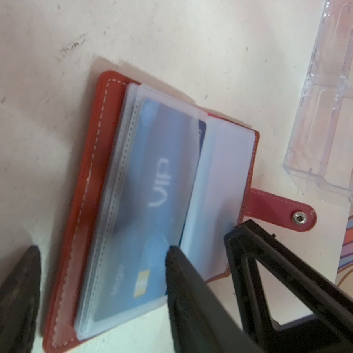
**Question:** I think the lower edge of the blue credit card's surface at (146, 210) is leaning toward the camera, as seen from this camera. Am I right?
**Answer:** no

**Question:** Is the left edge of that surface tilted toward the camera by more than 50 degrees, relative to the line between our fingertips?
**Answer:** no

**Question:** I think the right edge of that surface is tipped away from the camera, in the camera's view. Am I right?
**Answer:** yes

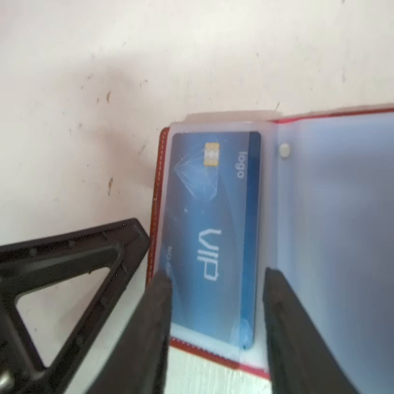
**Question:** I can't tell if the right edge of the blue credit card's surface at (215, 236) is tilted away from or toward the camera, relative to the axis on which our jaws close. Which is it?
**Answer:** toward

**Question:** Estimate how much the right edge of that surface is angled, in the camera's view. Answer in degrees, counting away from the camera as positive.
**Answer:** -33

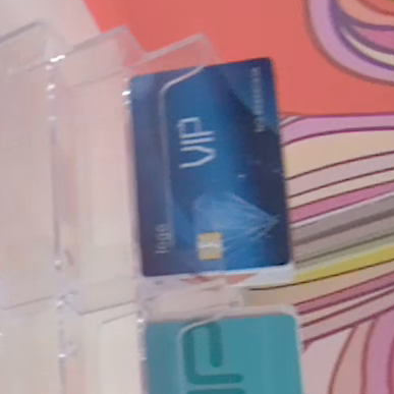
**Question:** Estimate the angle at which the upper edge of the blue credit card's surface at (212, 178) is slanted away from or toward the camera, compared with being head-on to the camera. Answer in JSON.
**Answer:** {"direction": "away", "degrees": 33}

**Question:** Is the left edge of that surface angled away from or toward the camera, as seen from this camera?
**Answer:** toward

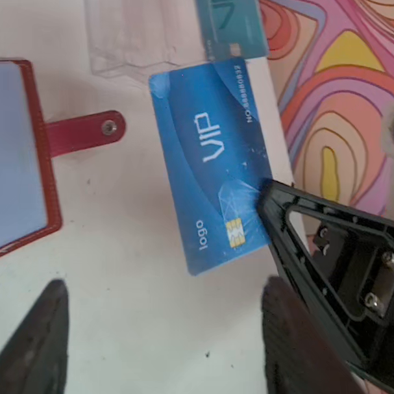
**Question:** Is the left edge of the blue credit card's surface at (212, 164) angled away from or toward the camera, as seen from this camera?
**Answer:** toward

